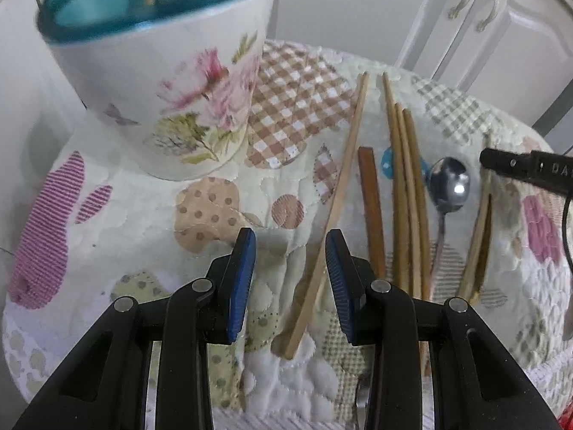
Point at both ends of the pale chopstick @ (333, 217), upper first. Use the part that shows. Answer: (366, 72) and (289, 359)
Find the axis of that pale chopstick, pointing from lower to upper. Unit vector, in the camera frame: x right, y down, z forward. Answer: [0.31, -0.87, 0.38]
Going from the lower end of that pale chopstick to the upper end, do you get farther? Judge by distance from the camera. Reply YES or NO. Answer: YES
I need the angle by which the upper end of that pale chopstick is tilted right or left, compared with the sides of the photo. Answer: 15° right
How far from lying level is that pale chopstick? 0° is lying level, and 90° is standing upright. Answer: 0°
